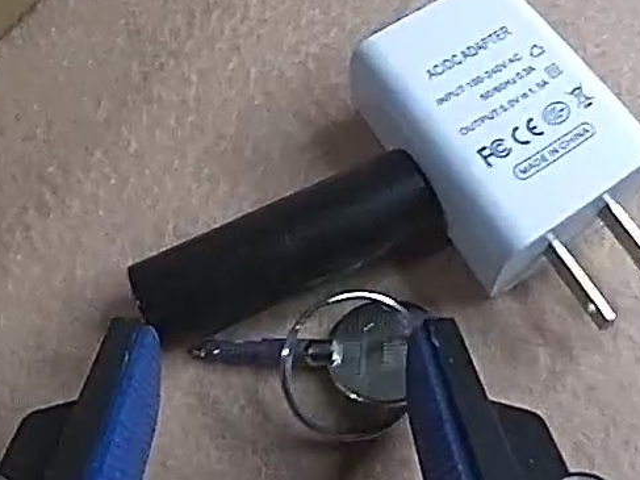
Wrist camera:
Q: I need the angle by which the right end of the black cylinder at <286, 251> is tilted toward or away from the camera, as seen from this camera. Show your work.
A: Ends: right <432, 185>; left <139, 314>
Axis, left to right (right, down, forward): x=0.91, y=-0.40, z=0.12
Result: away by 5 degrees
